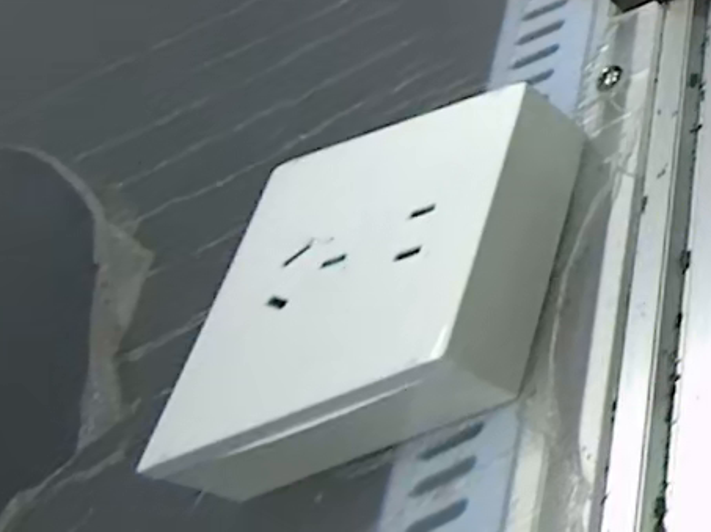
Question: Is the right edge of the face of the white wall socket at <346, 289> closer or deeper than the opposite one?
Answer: Closer.

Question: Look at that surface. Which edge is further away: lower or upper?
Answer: Upper.

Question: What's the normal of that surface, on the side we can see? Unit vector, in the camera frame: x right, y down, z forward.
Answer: (-0.61, -0.43, -0.66)

